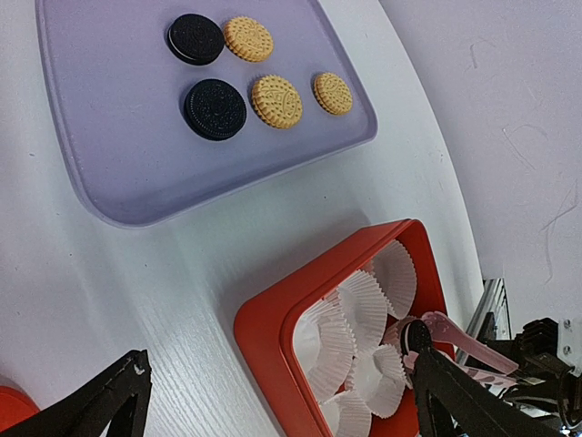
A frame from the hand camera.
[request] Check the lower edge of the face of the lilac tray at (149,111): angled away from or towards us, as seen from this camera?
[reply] Towards us.
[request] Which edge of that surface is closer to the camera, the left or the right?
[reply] The left edge.
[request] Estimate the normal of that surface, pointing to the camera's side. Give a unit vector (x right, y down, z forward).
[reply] (0.62, -0.17, -0.76)
